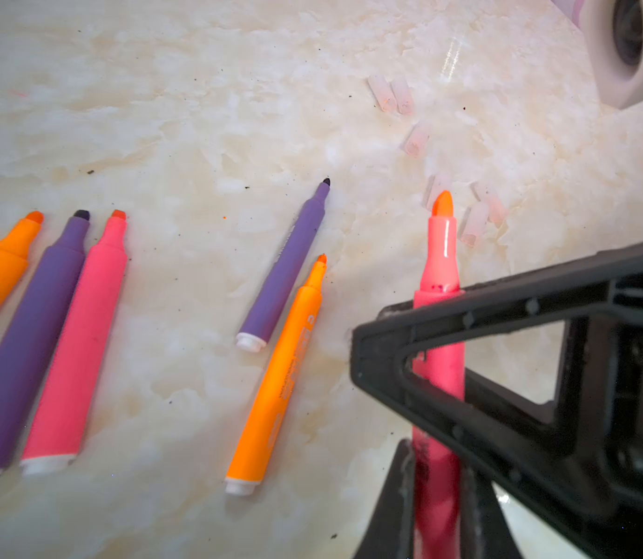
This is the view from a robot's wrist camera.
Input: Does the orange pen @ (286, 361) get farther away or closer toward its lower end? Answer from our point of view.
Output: closer
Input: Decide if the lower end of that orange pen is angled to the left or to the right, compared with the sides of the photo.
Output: to the left
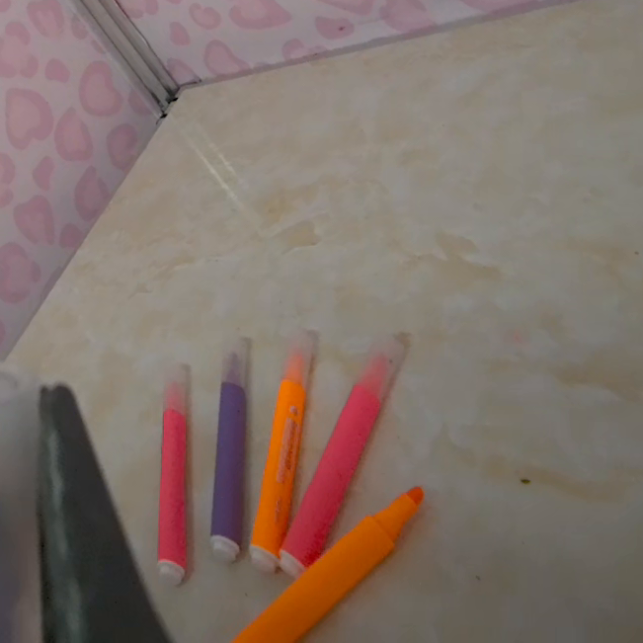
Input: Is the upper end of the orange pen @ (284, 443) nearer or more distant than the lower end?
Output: more distant
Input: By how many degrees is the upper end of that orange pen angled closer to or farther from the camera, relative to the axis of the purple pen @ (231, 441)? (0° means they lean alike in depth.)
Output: 6 degrees closer to the camera
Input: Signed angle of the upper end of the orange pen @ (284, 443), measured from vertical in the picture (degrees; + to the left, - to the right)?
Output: -10
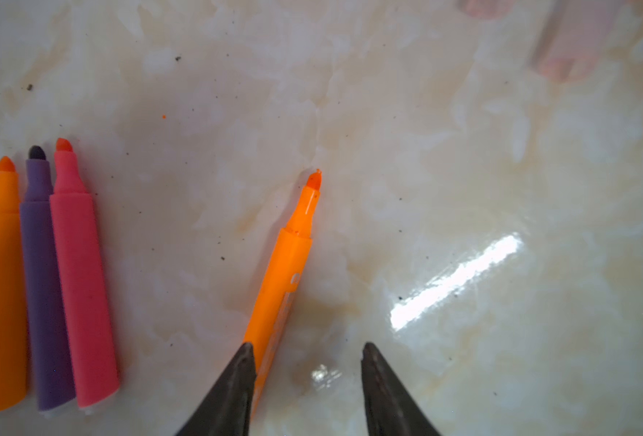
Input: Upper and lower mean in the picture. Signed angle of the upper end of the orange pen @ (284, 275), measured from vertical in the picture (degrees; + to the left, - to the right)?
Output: -17
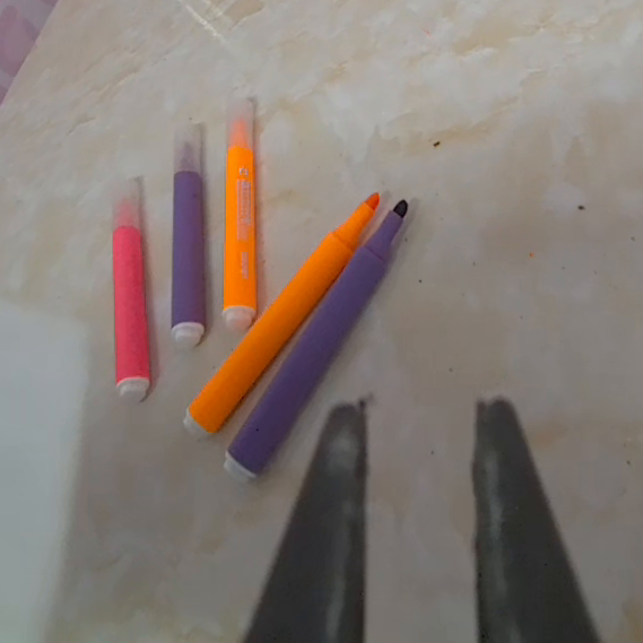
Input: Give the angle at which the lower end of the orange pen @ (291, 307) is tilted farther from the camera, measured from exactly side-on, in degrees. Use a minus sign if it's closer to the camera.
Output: 7
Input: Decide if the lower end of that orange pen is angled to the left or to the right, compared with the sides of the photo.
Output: to the left
